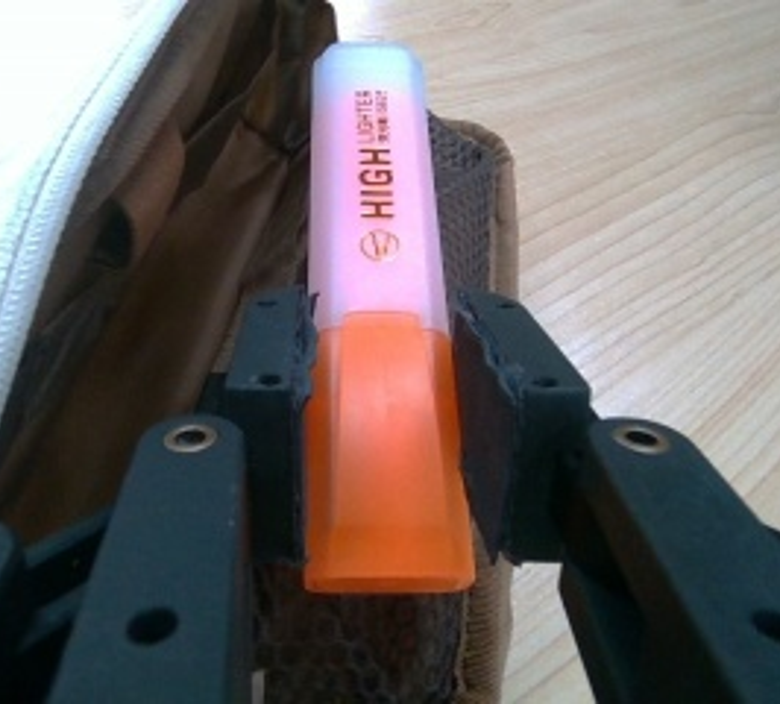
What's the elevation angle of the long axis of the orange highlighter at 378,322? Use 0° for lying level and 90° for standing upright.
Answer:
8°
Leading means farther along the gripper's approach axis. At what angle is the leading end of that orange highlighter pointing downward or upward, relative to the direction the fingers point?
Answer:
Upward by 42°
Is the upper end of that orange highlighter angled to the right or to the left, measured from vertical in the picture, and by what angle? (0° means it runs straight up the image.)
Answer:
To the left by 2°
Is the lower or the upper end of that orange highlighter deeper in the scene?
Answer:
The upper end
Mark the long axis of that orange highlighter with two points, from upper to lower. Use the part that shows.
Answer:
367,42 and 388,592
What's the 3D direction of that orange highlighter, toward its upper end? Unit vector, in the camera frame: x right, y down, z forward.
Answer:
(-0.04, -0.86, 0.50)
